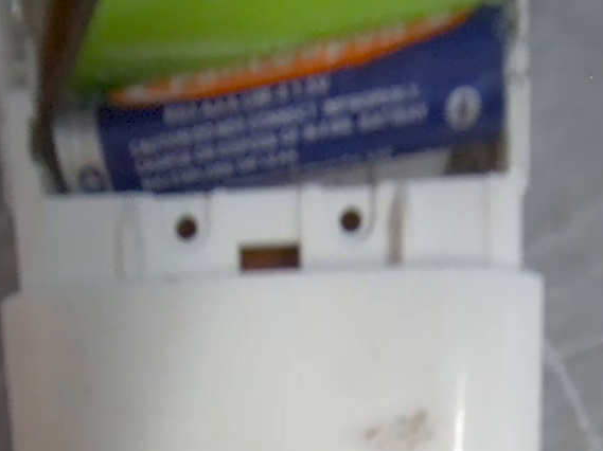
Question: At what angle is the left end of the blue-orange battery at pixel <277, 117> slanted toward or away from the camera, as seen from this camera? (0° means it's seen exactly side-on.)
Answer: 1° toward.

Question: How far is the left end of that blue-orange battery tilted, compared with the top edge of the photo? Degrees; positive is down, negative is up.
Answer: 11

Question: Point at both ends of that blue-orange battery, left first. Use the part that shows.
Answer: <58, 162> and <505, 71>

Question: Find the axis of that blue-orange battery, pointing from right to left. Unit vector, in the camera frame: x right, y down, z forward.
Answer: (-0.99, 0.16, -0.02)

